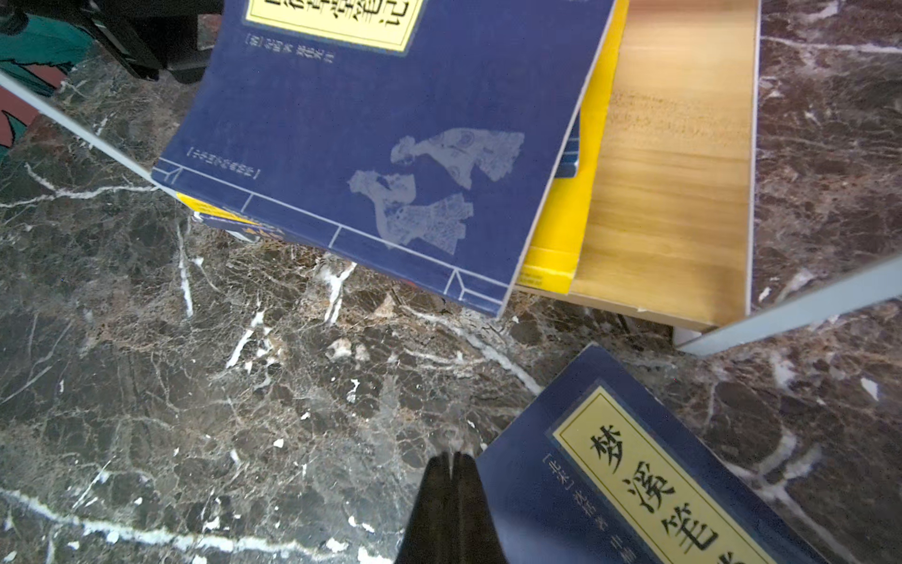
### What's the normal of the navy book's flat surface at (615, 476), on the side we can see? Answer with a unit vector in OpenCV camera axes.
x=-0.26, y=-0.29, z=-0.92

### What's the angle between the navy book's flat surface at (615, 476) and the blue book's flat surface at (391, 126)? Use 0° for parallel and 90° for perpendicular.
5°

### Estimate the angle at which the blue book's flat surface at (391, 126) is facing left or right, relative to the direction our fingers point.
18° left

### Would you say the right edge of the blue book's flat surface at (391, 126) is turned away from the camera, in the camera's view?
no

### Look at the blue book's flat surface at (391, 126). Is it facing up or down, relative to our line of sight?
up

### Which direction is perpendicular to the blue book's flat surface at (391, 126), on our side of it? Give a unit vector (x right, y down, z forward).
x=-0.22, y=-0.22, z=-0.95

